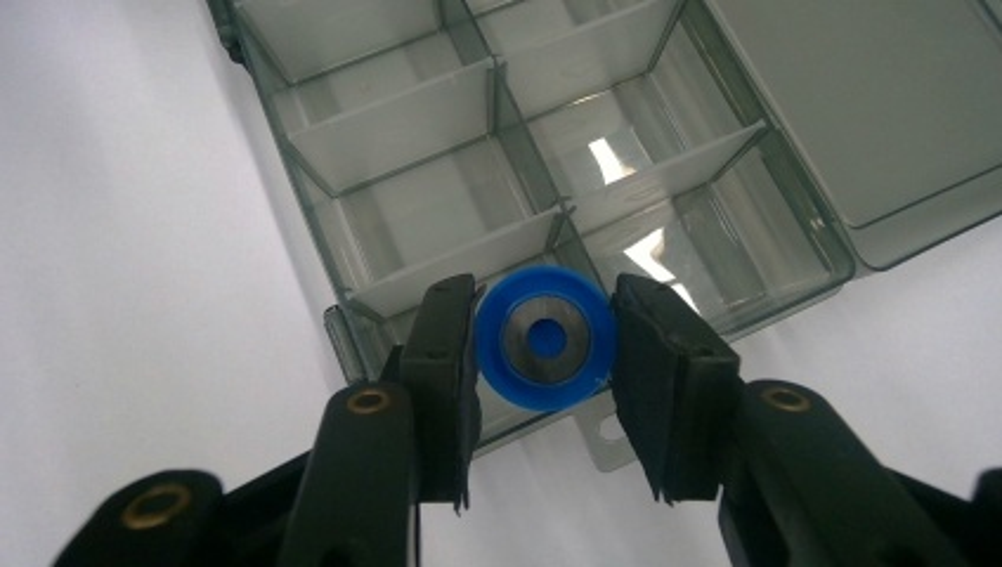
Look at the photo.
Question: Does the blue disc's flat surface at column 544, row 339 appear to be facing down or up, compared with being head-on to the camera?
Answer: down

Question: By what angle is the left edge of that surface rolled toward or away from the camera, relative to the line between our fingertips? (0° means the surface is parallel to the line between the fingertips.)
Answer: away from the camera by 3 deg

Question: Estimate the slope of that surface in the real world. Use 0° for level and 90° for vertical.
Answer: 16 deg

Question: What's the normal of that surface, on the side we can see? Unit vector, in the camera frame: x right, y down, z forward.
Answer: [-0.04, 0.07, -1.00]

